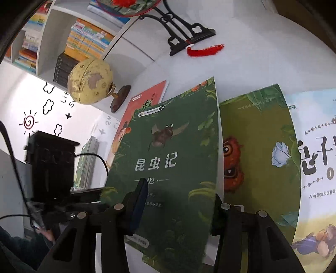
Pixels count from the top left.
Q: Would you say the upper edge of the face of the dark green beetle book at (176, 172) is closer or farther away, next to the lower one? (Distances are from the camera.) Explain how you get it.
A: Normal (right, down, forward): x=-0.58, y=-0.53, z=-0.61
Result: Farther away.
